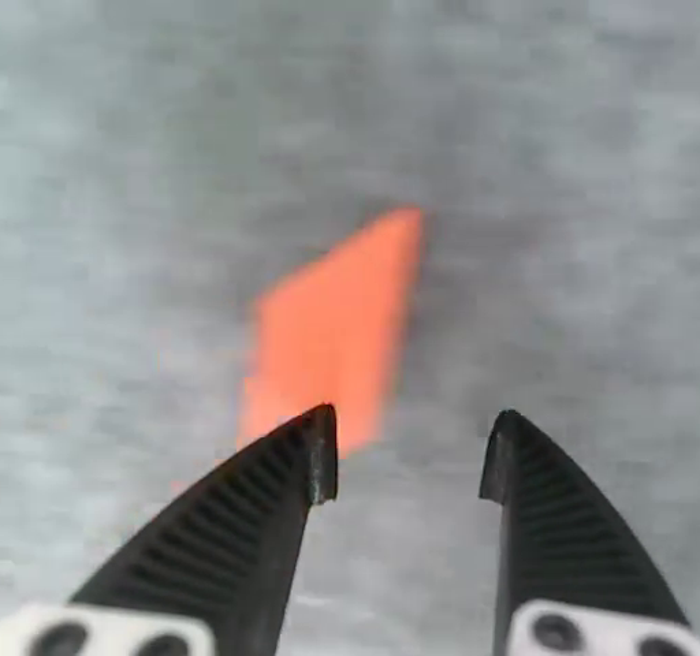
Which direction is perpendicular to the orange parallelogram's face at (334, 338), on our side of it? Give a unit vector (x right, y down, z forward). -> x=-0.22, y=0.34, z=-0.91
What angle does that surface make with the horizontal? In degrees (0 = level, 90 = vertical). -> 1 deg
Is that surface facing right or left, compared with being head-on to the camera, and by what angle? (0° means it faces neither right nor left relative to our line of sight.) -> left by 15 deg
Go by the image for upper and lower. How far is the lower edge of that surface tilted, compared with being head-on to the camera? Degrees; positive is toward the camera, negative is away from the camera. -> -22
